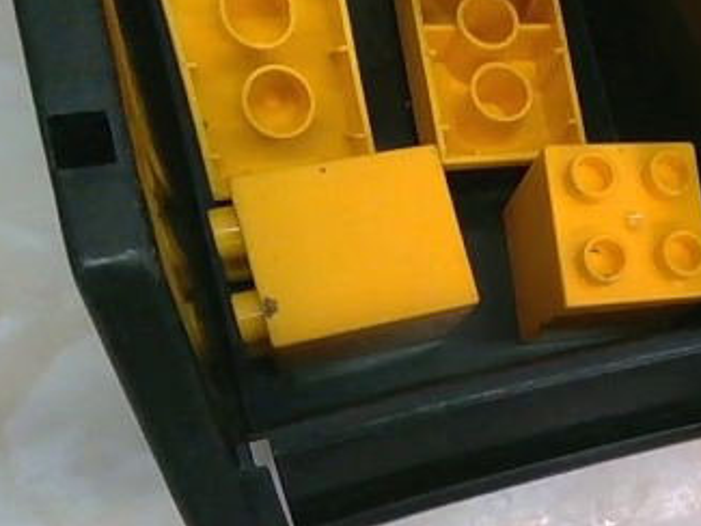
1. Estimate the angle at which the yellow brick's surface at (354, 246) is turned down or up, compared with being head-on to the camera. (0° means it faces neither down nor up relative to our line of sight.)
16 degrees up
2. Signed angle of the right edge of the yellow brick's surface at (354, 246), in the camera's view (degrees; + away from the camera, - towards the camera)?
3
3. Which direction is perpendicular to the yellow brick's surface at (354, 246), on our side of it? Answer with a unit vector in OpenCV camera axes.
[0.04, -0.27, -0.96]
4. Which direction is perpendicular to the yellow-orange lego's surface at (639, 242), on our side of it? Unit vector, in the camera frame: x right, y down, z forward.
[0.01, -0.27, -0.96]
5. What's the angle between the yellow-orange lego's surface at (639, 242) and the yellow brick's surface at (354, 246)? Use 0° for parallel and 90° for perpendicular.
2 degrees
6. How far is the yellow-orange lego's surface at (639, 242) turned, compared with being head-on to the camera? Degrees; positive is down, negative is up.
-18
